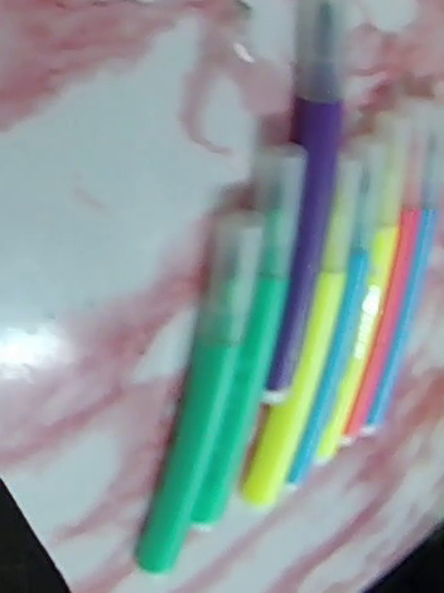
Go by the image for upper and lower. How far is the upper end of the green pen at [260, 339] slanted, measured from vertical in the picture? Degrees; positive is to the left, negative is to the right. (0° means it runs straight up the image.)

-12

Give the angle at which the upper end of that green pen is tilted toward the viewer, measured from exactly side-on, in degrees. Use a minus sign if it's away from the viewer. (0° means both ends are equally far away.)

27

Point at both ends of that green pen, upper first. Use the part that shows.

[289, 145] and [205, 526]

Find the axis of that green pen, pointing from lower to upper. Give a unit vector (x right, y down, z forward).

[0.09, -0.92, -0.39]

